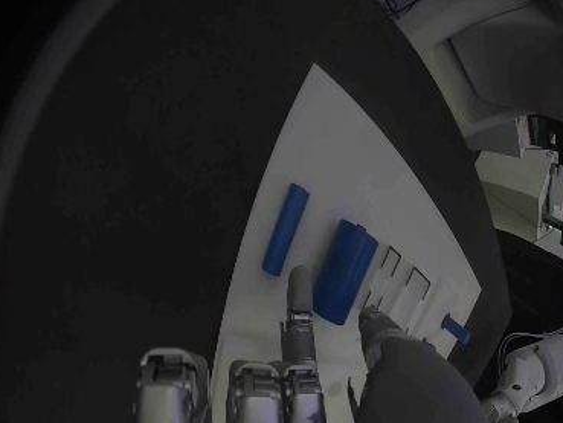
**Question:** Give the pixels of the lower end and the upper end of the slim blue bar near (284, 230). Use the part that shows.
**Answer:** (269, 273) and (301, 188)

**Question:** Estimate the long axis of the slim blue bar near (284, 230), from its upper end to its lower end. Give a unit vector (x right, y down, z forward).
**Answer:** x=-0.43, y=0.90, z=-0.11

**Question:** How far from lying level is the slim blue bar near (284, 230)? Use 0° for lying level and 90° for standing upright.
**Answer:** 2 degrees

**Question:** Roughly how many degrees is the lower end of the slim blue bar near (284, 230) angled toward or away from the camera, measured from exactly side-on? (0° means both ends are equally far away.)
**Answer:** toward by 3 degrees

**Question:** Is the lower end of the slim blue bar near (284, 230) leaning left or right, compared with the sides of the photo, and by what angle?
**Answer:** left by 21 degrees

